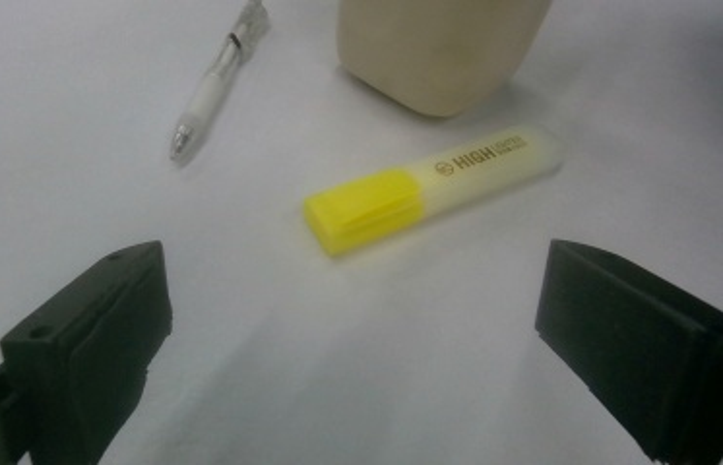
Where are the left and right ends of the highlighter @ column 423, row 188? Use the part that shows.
column 309, row 230 and column 555, row 139
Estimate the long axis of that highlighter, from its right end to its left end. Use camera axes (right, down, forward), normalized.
x=-0.85, y=0.33, z=-0.41
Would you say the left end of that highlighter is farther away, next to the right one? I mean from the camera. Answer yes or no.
No.
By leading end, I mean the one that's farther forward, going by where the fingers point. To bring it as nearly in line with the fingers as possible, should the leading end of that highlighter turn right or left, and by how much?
Turn it 66 degrees left.
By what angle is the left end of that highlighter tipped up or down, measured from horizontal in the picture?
20 degrees down.
